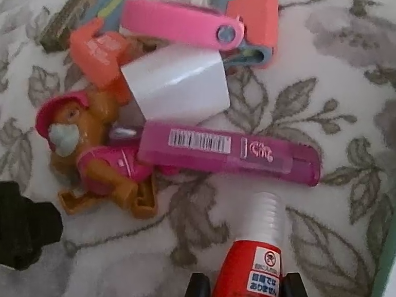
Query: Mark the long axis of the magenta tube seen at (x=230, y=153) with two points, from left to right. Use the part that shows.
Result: (x=138, y=141) and (x=322, y=168)
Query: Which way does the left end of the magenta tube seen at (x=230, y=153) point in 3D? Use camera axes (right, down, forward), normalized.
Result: [-0.99, -0.14, -0.01]
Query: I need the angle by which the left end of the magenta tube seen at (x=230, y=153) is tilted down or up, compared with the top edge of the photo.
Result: 8 degrees up
